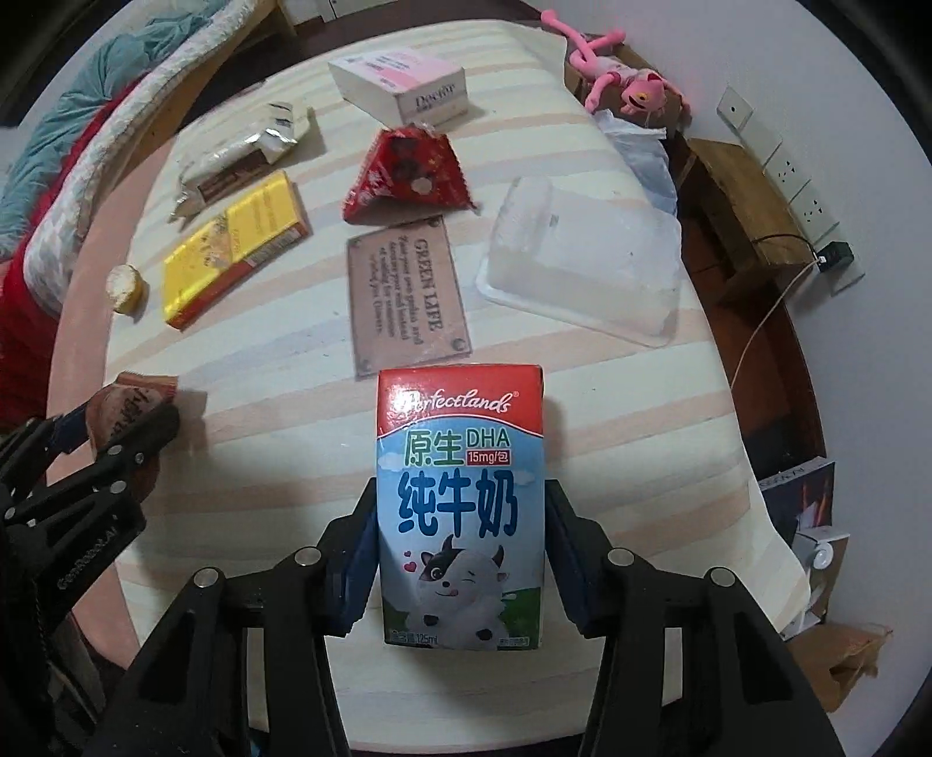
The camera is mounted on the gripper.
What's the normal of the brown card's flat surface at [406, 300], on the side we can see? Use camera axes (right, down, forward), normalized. (-0.09, -0.24, -0.97)
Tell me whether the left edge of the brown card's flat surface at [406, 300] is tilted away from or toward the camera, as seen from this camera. Away
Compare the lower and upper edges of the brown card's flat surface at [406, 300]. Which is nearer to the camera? Lower
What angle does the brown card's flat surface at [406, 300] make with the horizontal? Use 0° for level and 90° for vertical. 1°
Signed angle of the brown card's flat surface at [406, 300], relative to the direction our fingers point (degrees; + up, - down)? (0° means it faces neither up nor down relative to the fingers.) 26
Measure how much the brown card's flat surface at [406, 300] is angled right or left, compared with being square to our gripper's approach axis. Left by 6°
